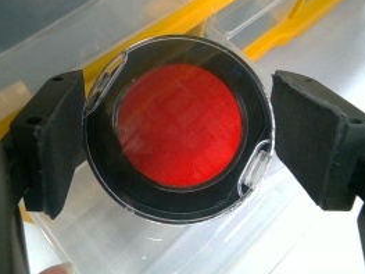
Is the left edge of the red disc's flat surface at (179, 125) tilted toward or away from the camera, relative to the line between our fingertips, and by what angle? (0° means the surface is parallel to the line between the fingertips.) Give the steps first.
Normal (right, down, forward): [0.11, -0.10, -0.99]
Line between the fingertips: [1.00, 0.00, 0.08]
Result: Toward by 2 degrees
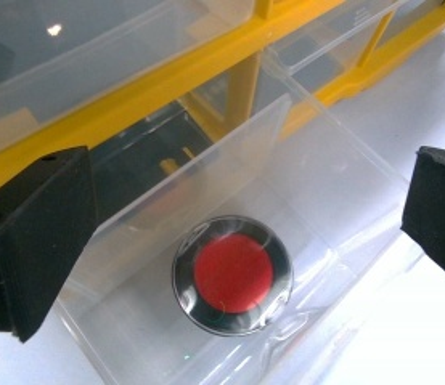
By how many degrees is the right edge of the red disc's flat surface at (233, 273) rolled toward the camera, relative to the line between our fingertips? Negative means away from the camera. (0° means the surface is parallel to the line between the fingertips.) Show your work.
Normal (right, down, forward): [0.01, -0.44, -0.90]
Line between the fingertips: [1.00, 0.00, -0.02]
Result: -1
